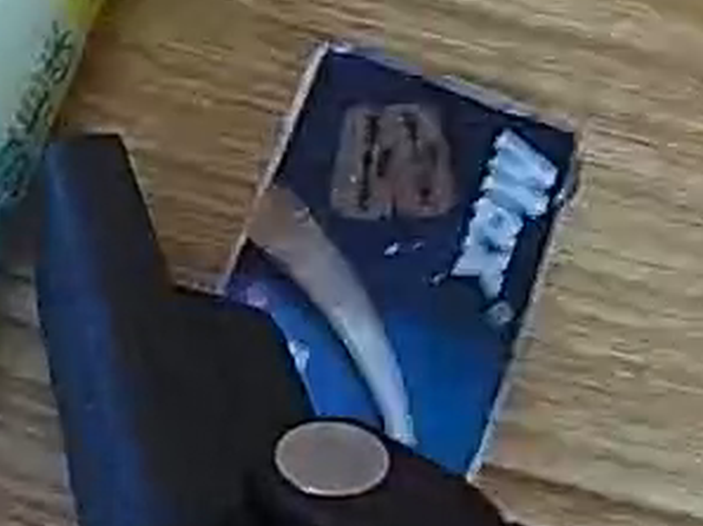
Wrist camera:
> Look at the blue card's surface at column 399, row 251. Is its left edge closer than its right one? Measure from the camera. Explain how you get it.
Normal (right, down, forward): (0.21, -0.38, -0.90)
Result: Yep.
